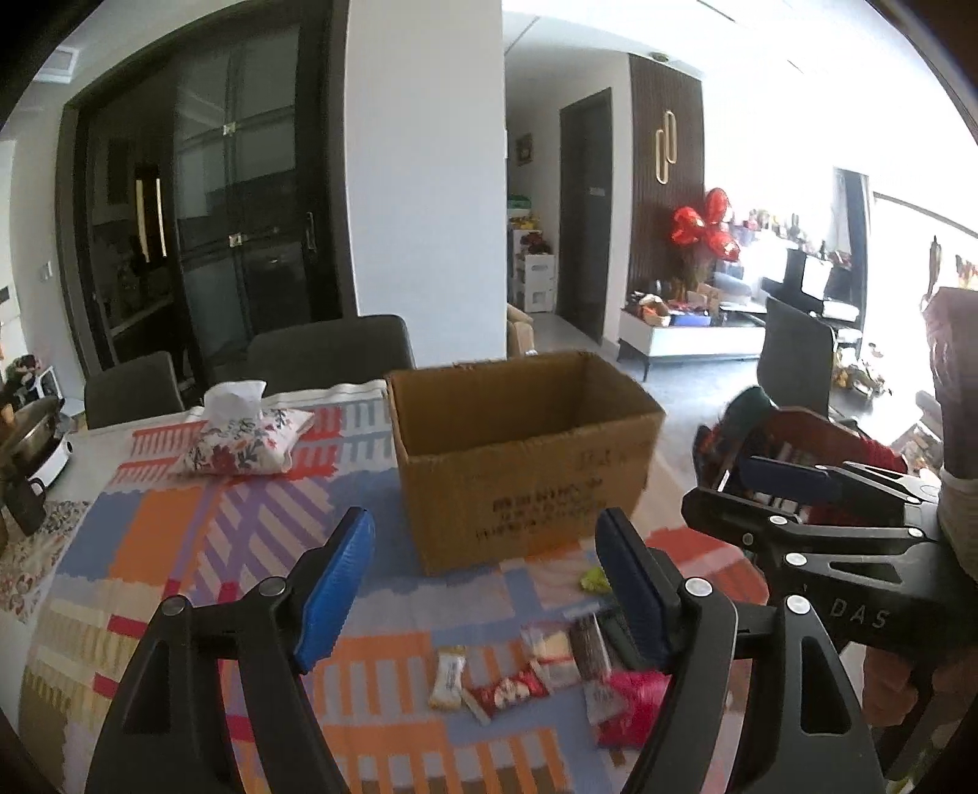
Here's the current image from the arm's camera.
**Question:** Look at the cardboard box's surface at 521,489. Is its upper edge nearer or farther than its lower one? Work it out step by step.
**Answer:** Normal (right, down, forward): [0.27, 0.50, -0.82]
Result: nearer

